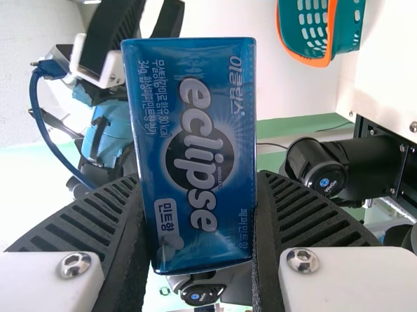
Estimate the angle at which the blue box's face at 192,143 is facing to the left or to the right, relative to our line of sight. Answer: 2° right
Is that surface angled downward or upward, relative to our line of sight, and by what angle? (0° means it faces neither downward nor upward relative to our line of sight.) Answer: 11° down
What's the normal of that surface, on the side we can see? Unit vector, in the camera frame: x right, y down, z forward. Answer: (0.10, 0.24, -0.96)
